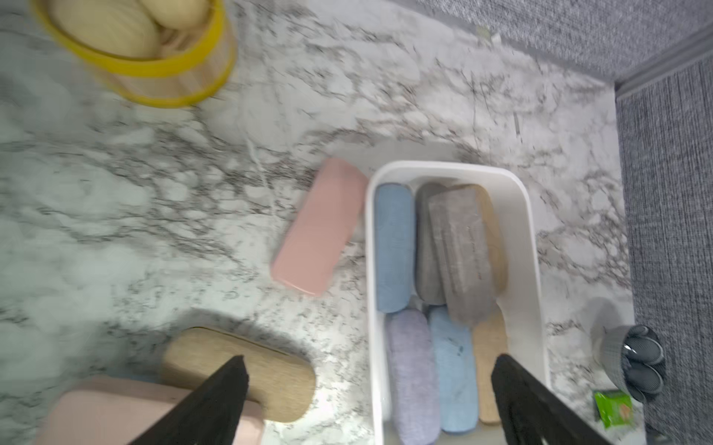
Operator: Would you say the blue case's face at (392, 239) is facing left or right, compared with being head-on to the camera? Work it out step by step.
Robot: Normal (right, down, forward): x=0.31, y=-0.03, z=-0.95
Result: Right
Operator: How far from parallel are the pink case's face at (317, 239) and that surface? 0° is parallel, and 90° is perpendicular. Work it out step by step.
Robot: Normal (right, down, forward): x=0.29, y=-0.05, z=-0.95
Other normal: x=0.31, y=-0.03, z=-0.95
Result: 2 degrees
